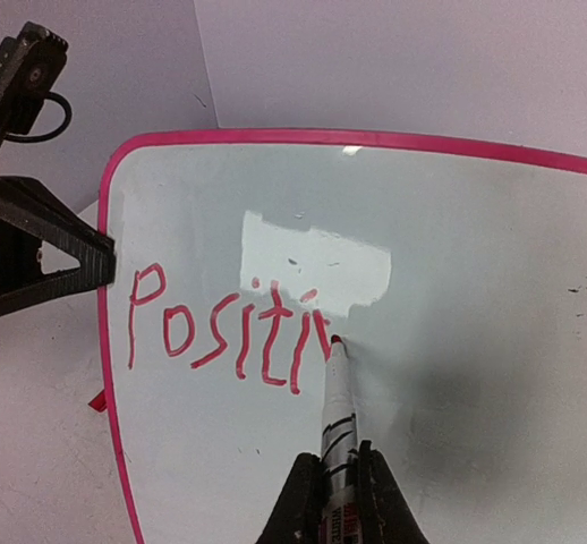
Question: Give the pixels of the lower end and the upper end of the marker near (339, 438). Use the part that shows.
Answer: (342, 543) and (336, 334)

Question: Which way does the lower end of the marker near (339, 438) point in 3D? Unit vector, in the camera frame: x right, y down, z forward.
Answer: [-0.09, 0.31, -0.95]

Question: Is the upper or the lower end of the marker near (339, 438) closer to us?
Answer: The lower end

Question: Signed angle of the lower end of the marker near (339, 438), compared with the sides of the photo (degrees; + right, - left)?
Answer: 2

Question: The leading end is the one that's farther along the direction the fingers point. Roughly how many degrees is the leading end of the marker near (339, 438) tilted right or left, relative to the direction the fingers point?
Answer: 1° left

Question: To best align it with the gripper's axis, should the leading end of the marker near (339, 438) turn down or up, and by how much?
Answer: Turn it 8° up

